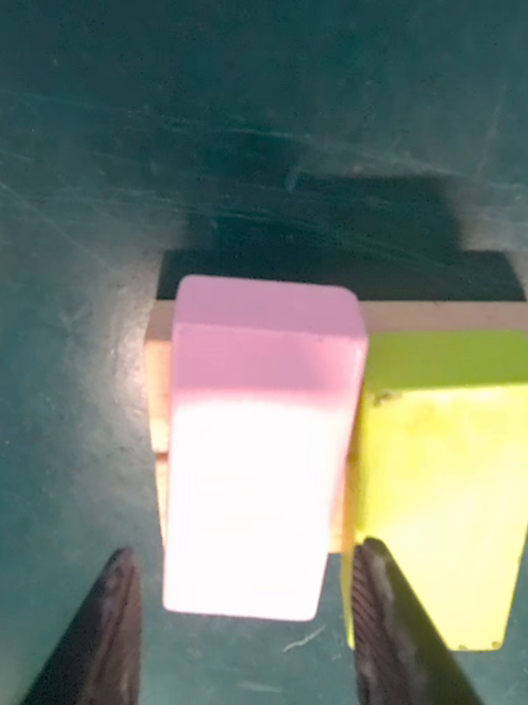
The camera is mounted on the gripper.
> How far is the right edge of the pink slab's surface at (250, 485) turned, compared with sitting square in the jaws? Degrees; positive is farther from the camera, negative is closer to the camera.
-2
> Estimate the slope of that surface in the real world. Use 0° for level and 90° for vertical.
1 deg.
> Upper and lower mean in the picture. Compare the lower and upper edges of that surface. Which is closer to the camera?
Upper.
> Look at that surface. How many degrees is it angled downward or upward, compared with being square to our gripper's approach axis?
3 deg up.
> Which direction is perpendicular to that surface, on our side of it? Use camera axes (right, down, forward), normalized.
(0.02, 0.56, -0.83)
